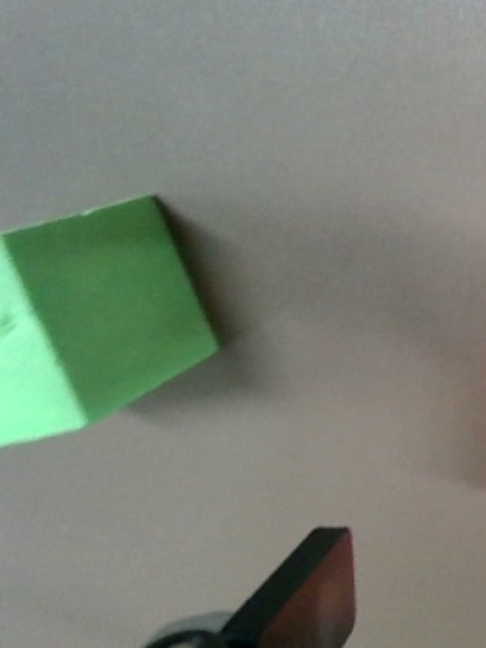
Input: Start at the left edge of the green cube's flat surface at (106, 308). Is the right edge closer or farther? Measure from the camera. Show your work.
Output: Normal (right, down, forward): (0.73, -0.22, -0.64)
Result: Farther.
